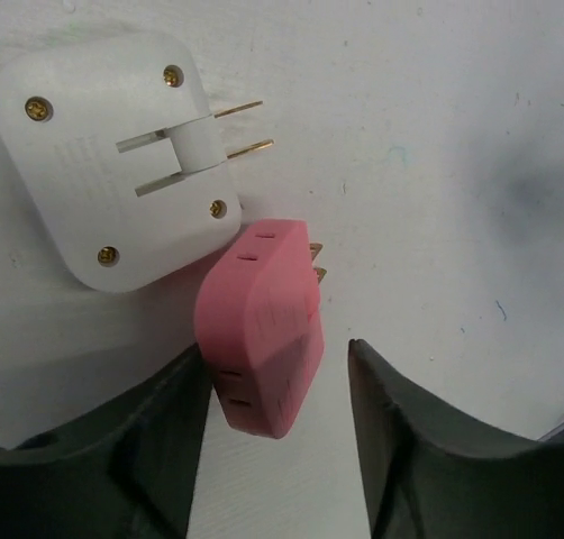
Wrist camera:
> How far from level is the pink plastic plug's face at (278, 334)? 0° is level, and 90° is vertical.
31 deg.
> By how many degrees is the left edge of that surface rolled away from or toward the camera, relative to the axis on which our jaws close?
Toward the camera by 67 deg.
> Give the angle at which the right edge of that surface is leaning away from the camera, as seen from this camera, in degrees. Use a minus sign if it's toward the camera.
65
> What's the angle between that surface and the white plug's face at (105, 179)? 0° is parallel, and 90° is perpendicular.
30 deg.
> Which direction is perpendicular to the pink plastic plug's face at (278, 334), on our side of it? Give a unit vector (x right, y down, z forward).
x=0.91, y=0.06, z=-0.42
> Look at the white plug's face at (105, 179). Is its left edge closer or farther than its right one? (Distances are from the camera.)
Closer.
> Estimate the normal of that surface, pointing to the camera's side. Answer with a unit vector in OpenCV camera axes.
x=0.57, y=0.18, z=-0.80
